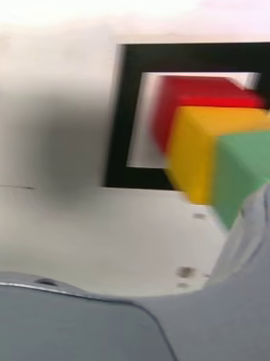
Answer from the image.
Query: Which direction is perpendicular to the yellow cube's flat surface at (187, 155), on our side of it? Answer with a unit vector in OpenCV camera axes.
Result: x=-0.96, y=-0.04, z=-0.28
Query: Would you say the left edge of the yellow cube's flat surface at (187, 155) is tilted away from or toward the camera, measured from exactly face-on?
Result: Away
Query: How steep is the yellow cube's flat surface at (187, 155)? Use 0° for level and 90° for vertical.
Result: 89 deg
